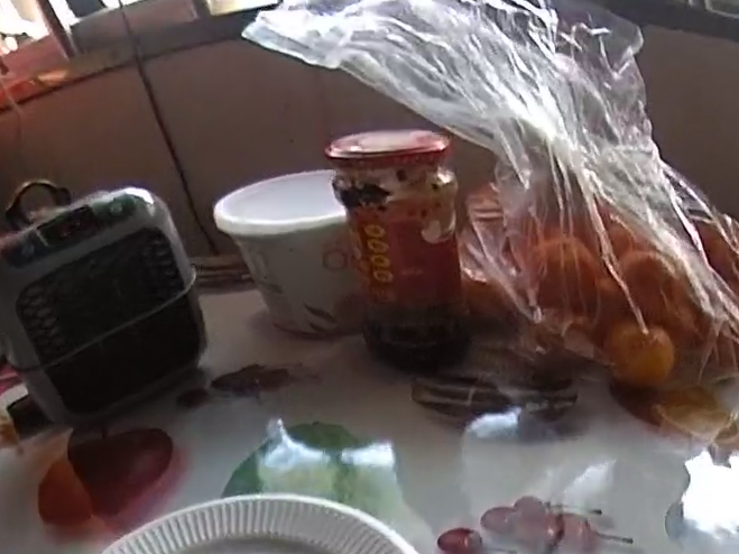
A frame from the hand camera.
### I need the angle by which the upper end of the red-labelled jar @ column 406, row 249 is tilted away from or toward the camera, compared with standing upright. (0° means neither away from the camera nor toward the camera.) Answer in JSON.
{"direction": "away", "degrees": 1}

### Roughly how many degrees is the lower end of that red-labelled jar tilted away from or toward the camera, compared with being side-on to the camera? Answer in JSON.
{"direction": "away", "degrees": 22}

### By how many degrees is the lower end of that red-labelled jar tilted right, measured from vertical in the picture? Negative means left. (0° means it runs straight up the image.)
8

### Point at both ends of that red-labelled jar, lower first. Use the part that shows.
column 419, row 371 and column 386, row 130

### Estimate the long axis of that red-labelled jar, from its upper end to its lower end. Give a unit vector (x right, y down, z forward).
[0.11, 0.91, 0.39]

